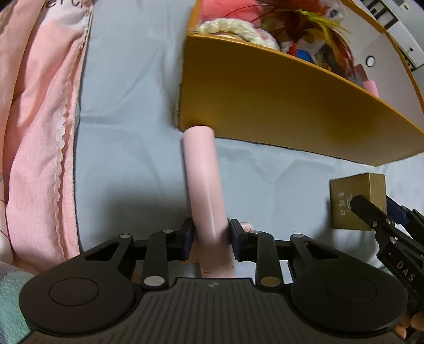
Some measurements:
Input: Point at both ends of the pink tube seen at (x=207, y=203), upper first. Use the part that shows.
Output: (x=196, y=126) and (x=219, y=279)
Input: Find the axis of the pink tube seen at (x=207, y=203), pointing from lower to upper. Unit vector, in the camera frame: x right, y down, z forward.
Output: (-0.15, -0.95, 0.28)
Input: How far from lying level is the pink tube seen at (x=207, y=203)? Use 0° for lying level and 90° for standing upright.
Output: 7°
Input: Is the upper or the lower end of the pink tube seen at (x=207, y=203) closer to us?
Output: the lower end
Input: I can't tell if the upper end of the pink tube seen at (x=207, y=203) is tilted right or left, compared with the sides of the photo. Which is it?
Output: left
